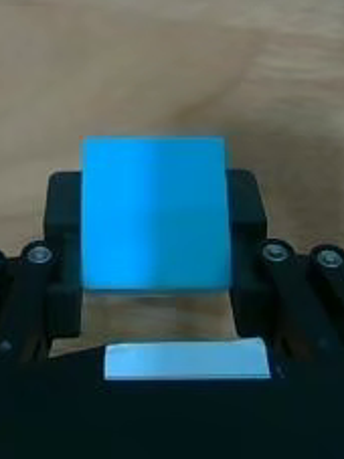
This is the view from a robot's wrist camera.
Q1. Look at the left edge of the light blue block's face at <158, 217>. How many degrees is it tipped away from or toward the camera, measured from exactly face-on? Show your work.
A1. Normal (right, down, forward): x=0.06, y=-0.13, z=-0.99
Result: Toward by 2°

